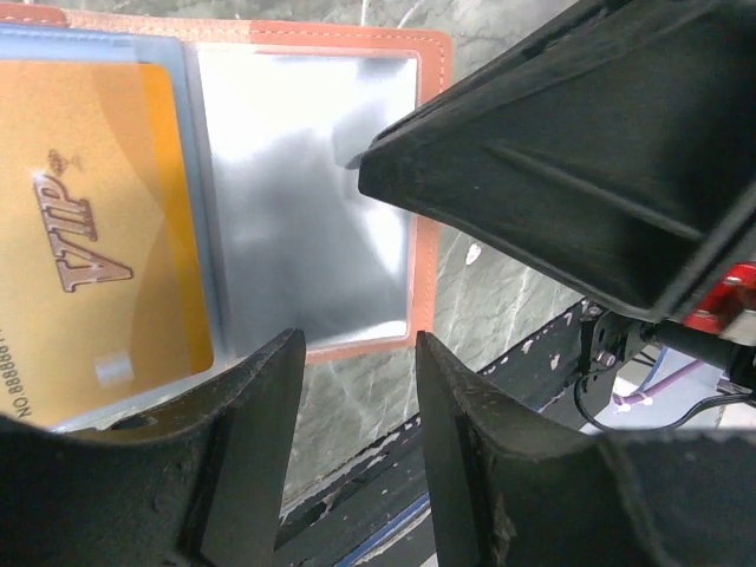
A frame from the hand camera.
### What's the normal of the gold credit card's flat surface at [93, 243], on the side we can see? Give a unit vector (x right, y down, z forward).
(0.61, 0.32, -0.72)

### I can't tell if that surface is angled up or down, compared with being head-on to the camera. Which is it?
down

